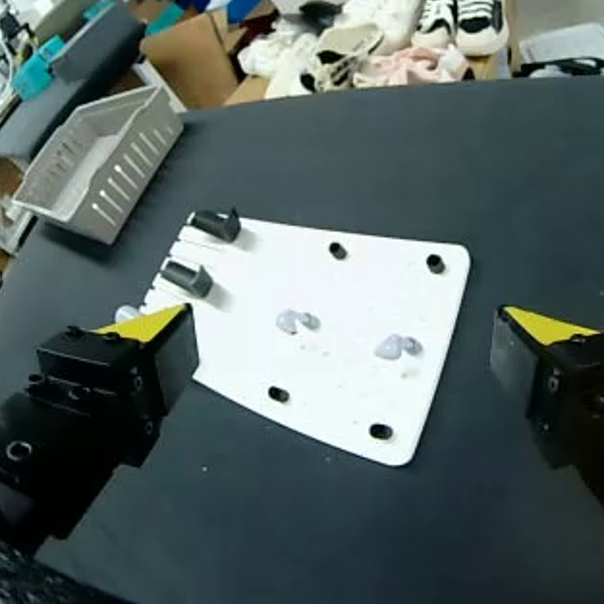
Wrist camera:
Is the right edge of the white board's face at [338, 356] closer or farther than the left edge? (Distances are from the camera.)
closer

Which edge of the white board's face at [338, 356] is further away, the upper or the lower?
the upper edge

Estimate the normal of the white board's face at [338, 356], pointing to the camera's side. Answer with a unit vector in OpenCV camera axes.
(-0.47, -0.37, -0.80)

